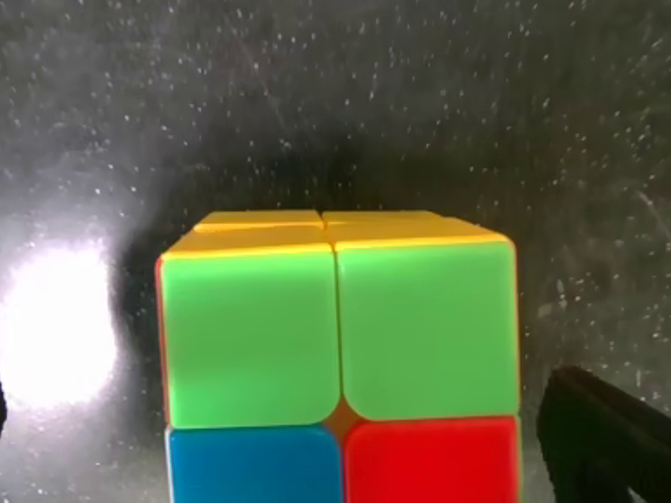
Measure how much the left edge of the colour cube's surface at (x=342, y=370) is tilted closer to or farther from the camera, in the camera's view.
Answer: closer by 5°
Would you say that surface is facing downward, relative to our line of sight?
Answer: yep
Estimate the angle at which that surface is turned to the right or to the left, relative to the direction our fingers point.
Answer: left by 1°
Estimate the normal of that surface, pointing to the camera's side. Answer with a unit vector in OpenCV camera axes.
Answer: (0.08, 0.15, -0.99)
